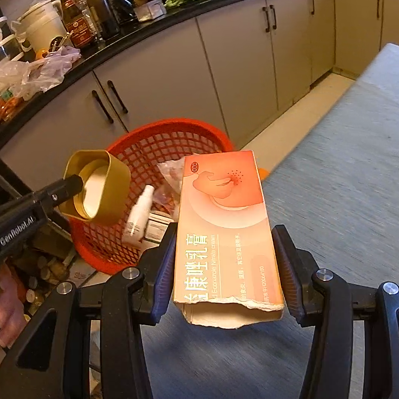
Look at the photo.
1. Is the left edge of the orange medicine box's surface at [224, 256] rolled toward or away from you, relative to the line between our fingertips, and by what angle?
Away by 2 degrees
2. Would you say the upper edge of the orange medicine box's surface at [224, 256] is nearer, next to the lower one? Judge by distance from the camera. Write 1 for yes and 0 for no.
0
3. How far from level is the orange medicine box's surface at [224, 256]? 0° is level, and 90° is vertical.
14 degrees
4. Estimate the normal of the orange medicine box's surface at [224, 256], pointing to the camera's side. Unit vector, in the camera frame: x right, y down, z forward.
x=-0.10, y=-0.68, z=-0.73
